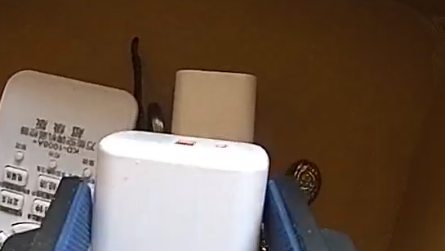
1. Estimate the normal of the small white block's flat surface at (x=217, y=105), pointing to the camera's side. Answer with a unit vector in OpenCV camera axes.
[0.25, -0.11, -0.96]
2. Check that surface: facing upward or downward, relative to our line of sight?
up
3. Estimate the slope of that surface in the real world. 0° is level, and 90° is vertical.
12 degrees
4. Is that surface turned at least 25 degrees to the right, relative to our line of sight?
no
